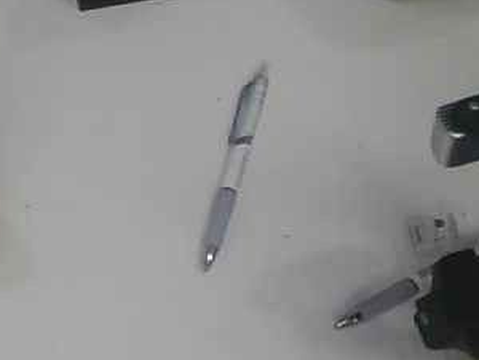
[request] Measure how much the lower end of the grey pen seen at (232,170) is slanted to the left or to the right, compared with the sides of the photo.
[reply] 16 degrees left
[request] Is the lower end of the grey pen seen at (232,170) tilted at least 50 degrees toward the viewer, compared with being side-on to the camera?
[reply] no
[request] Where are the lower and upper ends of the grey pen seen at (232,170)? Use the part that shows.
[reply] (204,271) and (263,64)
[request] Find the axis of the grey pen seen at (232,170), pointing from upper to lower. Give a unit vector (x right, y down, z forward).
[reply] x=-0.23, y=0.88, z=-0.41
